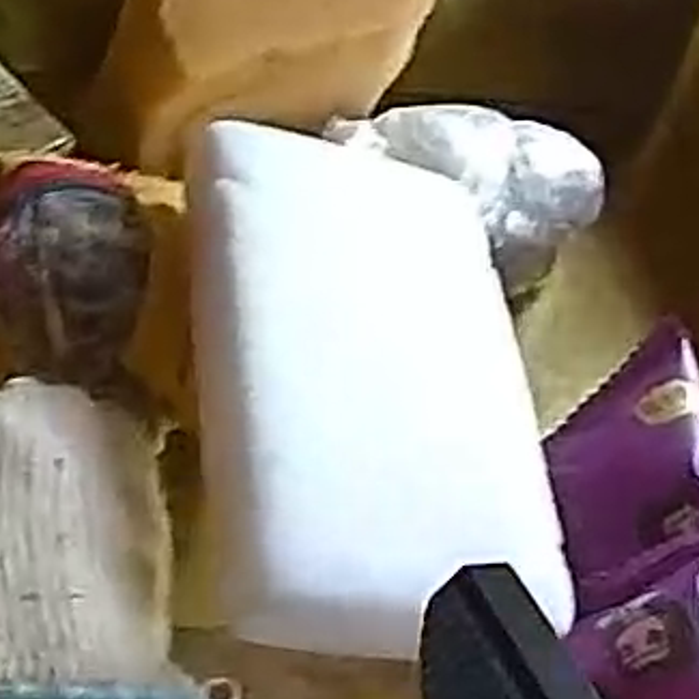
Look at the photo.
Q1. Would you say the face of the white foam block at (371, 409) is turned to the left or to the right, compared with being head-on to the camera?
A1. right

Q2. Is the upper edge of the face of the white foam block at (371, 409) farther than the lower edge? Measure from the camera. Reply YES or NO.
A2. YES

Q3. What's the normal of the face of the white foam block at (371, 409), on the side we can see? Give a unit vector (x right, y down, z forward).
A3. (0.45, -0.56, -0.69)

